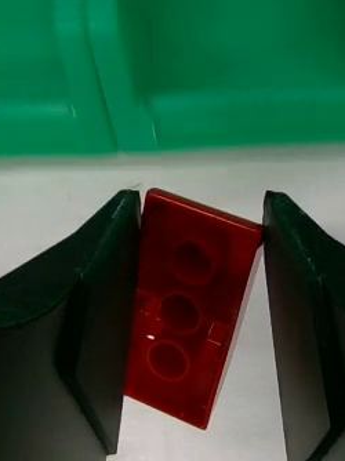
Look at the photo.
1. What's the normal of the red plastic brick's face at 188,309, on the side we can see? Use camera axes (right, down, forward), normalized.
x=-0.26, y=0.32, z=-0.91
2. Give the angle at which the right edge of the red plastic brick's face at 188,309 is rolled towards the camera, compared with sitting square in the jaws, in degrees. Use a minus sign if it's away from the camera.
11
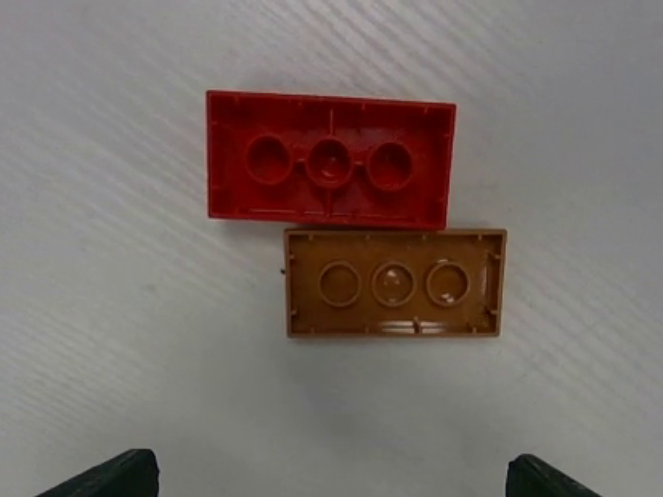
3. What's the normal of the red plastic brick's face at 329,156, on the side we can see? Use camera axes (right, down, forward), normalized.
x=-0.02, y=0.16, z=-0.99
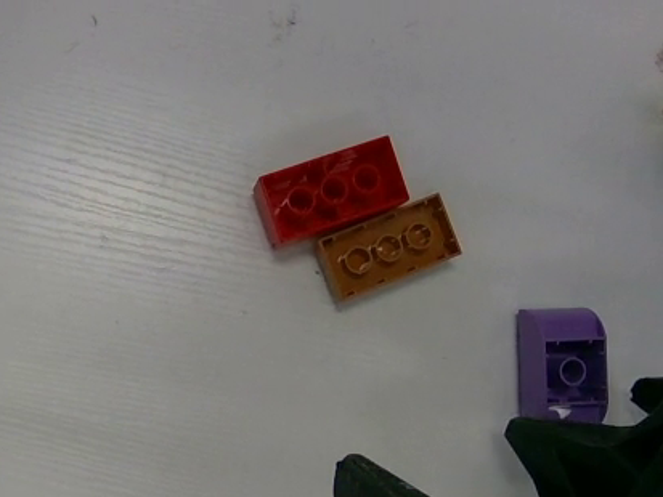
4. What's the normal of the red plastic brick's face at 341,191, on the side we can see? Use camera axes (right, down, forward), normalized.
x=0.24, y=-0.11, z=-0.96
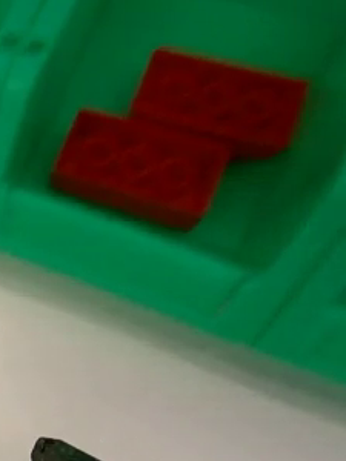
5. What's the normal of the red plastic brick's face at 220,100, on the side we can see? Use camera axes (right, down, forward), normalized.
x=0.31, y=-0.38, z=-0.87
